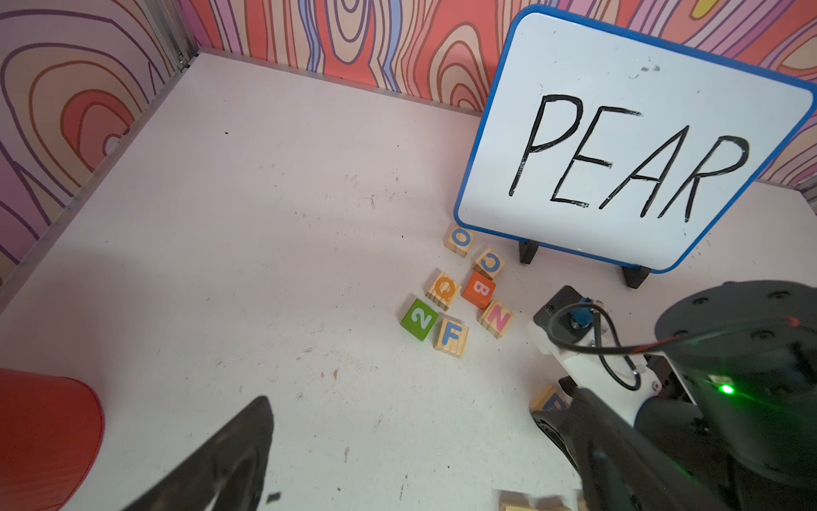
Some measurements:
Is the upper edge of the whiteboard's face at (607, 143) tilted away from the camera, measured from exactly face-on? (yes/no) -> No
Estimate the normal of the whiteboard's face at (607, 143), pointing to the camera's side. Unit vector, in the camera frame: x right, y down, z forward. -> x=-0.08, y=0.57, z=-0.82
